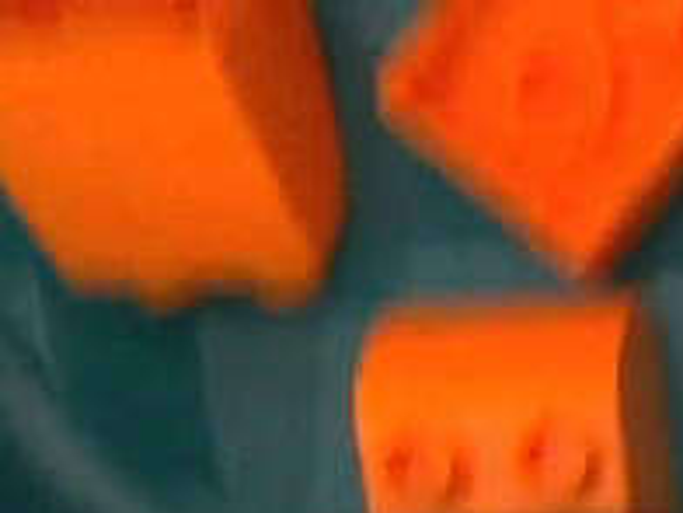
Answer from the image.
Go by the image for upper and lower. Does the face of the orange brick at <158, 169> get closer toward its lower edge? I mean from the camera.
No
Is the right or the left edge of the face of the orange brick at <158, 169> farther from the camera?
Left
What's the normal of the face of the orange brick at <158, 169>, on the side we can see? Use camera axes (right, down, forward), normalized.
[-0.15, 0.49, -0.86]
